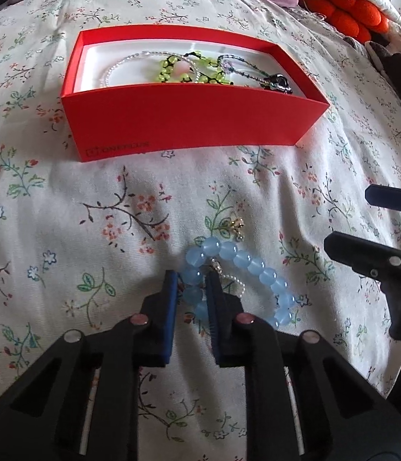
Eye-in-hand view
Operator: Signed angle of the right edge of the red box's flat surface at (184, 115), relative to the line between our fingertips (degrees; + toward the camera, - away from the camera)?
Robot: -15
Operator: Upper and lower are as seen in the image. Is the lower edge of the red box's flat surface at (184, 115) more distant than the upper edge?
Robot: yes
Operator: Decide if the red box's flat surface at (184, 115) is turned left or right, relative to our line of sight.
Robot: right
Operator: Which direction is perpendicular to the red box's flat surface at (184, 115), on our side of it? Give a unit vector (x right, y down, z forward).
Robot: (0.26, 0.93, -0.25)
